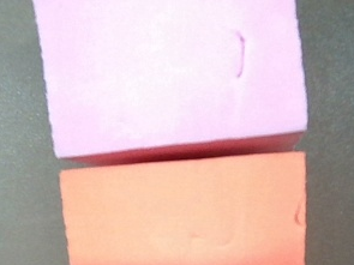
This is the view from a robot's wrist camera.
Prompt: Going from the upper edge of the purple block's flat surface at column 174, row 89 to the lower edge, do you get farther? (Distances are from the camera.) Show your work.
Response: Normal (right, down, forward): [-0.10, -0.13, -0.99]
Result: No

